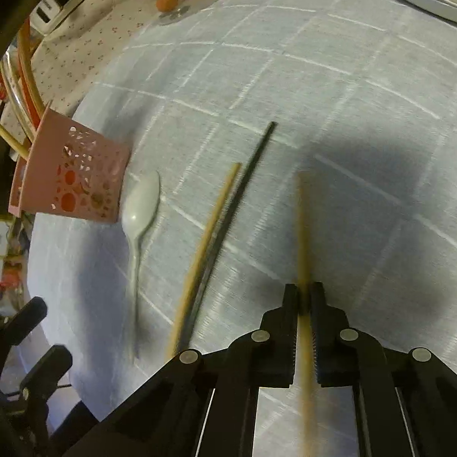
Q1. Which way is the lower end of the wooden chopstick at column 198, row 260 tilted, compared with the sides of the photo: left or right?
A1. left

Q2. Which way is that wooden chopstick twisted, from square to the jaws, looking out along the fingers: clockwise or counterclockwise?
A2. clockwise

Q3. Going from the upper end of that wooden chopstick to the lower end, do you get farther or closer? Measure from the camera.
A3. farther

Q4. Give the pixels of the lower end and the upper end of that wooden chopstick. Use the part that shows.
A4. column 170, row 361 and column 239, row 162

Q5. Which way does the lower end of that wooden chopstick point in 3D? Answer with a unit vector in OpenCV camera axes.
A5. (-0.38, 0.92, 0.07)

